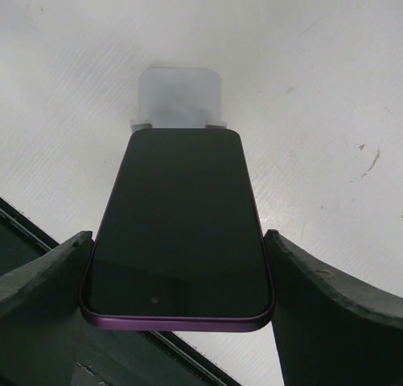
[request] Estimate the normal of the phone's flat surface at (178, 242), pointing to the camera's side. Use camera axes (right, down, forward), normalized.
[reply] [0.03, -0.82, -0.57]
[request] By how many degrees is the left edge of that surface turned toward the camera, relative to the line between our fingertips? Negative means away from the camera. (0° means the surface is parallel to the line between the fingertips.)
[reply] 0
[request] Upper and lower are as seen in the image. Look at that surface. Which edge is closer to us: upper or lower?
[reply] lower
